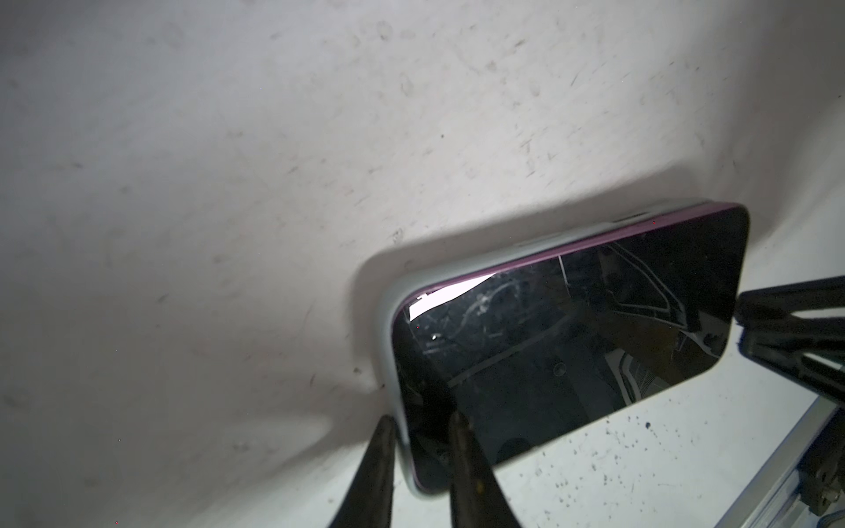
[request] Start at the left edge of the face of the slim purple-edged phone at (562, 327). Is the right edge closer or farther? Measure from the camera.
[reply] Farther
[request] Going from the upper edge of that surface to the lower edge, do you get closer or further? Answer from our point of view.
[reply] Further
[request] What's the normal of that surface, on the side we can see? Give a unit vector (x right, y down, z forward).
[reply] [0.28, 0.23, -0.93]
